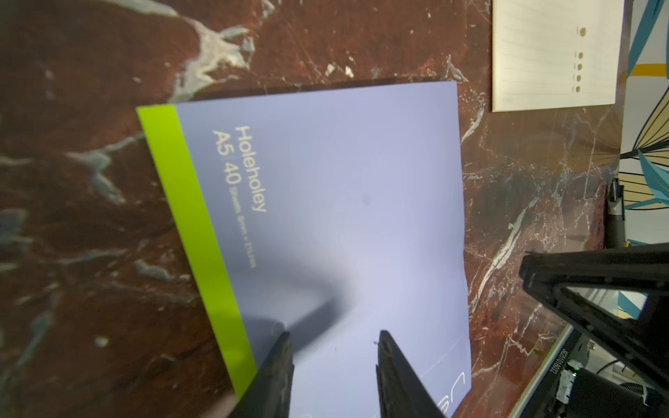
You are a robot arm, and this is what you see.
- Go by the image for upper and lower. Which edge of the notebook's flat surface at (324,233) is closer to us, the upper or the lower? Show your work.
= Normal (right, down, forward): [0.53, 0.12, -0.84]
Result: The upper edge
